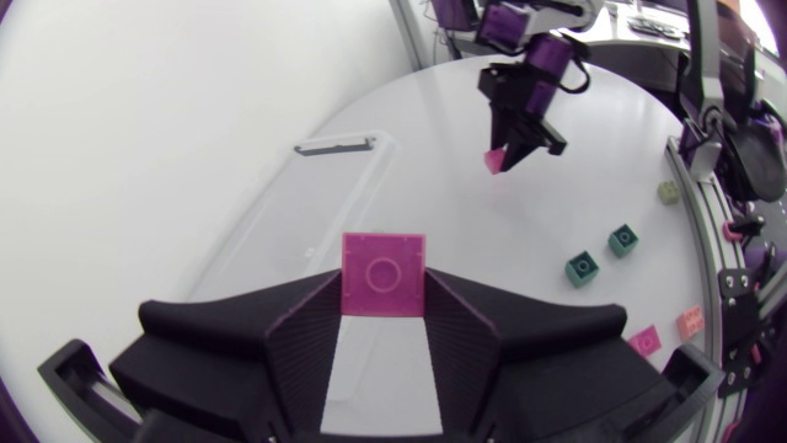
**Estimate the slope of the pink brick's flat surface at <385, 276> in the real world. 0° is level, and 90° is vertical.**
42 degrees

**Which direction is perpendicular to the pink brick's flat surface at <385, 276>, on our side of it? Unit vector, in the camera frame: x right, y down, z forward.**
(0.02, -0.06, -1.00)

